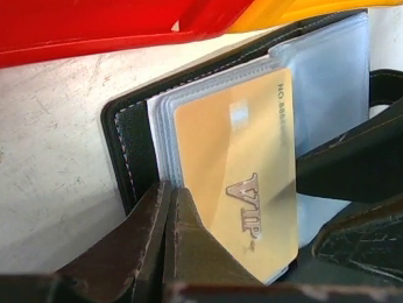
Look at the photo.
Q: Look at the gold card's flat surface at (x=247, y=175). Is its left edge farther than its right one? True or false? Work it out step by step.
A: Normal (right, down, forward): [0.66, 0.20, -0.73]
Result: False.
